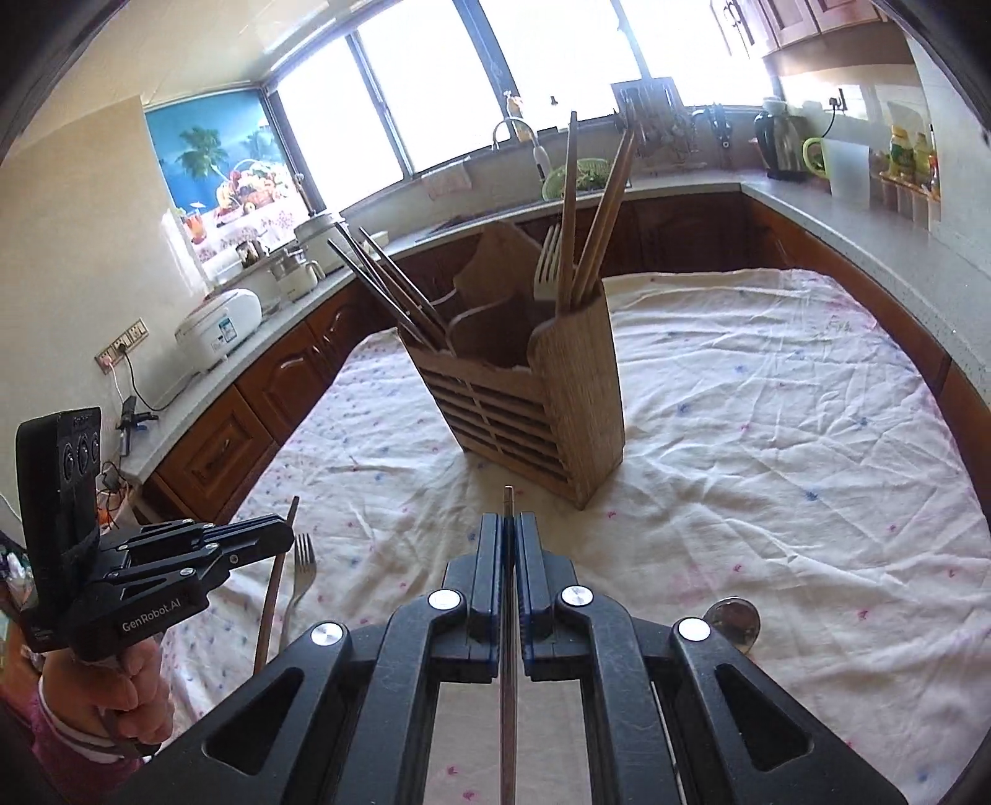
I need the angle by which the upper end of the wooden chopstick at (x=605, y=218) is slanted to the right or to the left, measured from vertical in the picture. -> To the right by 19°.
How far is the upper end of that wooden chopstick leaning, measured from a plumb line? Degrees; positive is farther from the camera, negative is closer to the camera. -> 7
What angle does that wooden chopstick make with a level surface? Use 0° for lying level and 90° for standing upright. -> 58°.
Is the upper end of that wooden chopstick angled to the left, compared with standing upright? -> No.
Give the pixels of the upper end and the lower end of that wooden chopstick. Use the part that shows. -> (x=634, y=129) and (x=574, y=309)
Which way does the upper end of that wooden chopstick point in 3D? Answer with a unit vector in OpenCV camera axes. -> x=0.22, y=-0.78, z=-0.58
